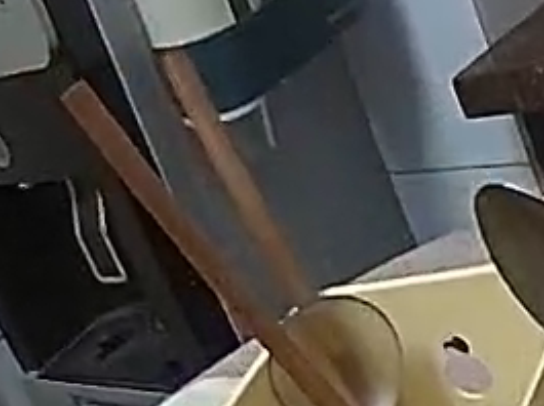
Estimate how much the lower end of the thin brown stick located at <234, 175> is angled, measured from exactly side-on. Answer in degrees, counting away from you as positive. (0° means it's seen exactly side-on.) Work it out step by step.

Ends: lower <305, 304>; upper <167, 44>
Axis, upper to lower (right, down, forward): [0.48, 0.86, -0.14]
Result: -10

